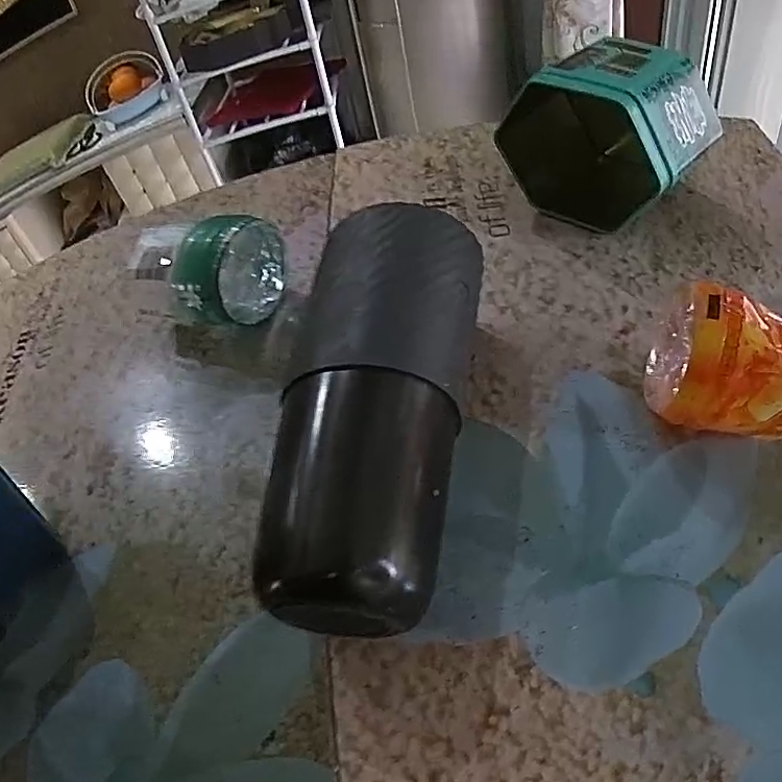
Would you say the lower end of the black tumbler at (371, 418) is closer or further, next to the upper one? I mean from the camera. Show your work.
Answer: Ends: lower (339, 635); upper (417, 205)
Axis, upper to lower (right, down, forward): [-0.14, 0.87, -0.47]
Result: Closer
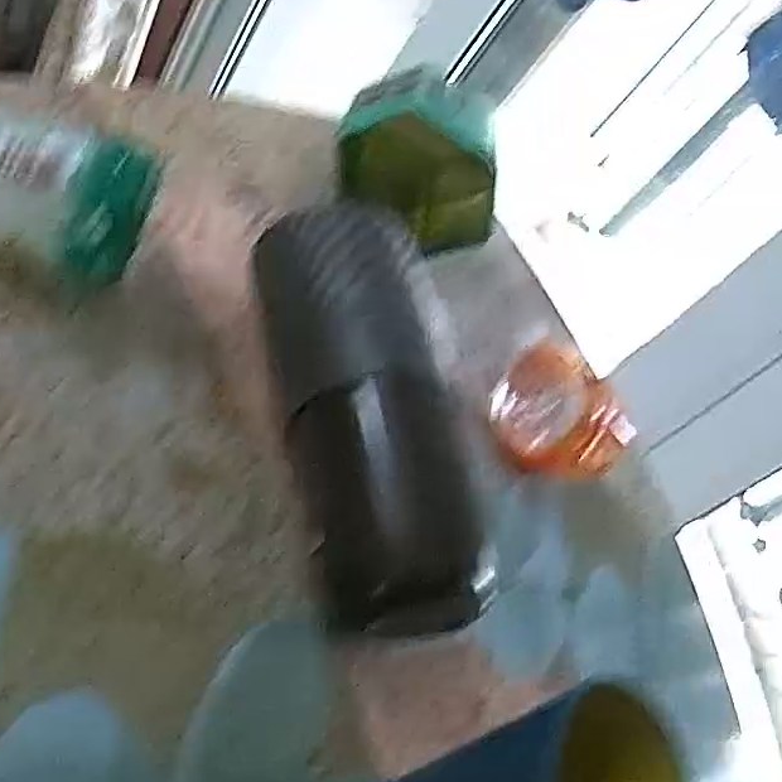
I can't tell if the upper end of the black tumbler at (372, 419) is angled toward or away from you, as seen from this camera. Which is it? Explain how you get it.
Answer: Ends: upper (321, 206); lower (405, 637)
Axis, lower to upper (right, down, forward): [-0.17, -0.88, 0.44]
Result: Away
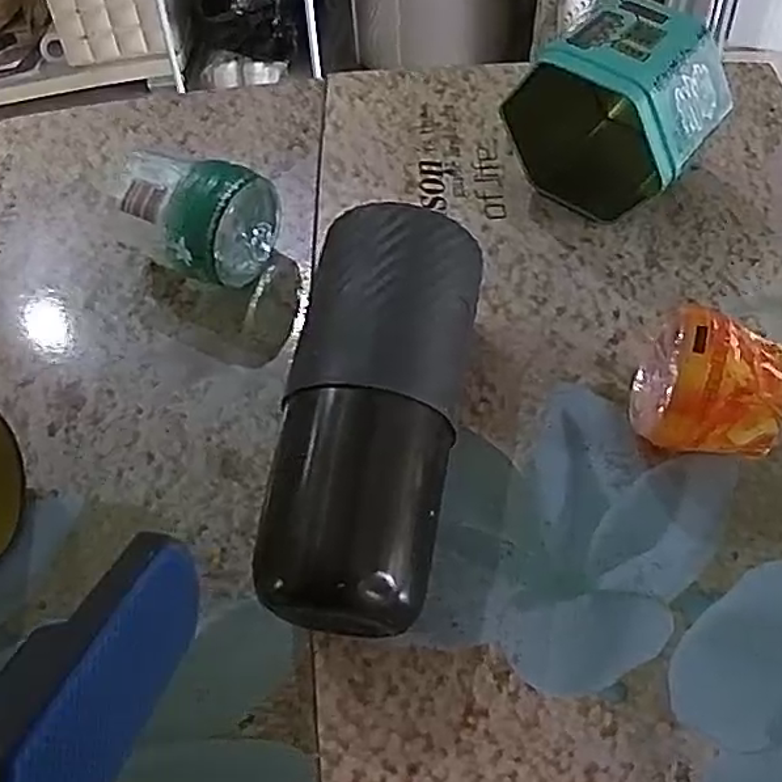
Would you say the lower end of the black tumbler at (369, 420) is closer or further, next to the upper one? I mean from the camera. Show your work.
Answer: Ends: lower (330, 633); upper (415, 207)
Axis, upper to lower (right, down, forward): [-0.18, 0.90, -0.39]
Result: Closer
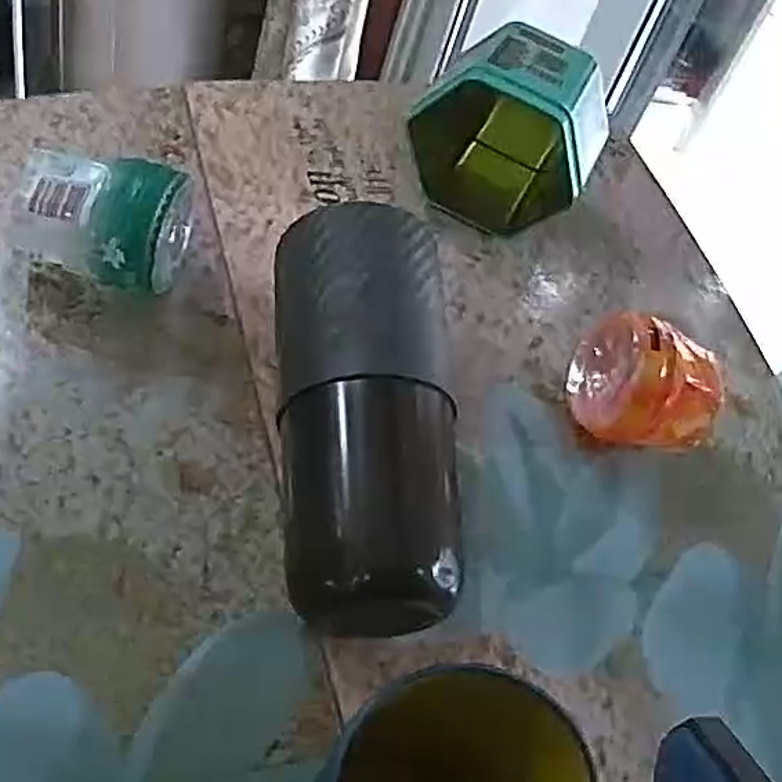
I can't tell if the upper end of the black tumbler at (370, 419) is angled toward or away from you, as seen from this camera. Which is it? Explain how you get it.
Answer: Ends: upper (349, 203); lower (388, 636)
Axis, lower to upper (right, down, forward): [-0.09, -0.89, 0.46]
Result: Away
